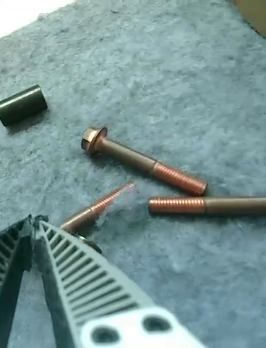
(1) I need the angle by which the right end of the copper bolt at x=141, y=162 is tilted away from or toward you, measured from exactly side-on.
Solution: 9 degrees toward
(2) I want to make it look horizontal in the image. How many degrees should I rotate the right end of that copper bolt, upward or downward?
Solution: turn it 25 degrees up
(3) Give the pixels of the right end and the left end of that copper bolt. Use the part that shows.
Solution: x=204, y=191 and x=84, y=134
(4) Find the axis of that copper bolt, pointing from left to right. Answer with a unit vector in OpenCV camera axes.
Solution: [0.88, 0.45, -0.16]
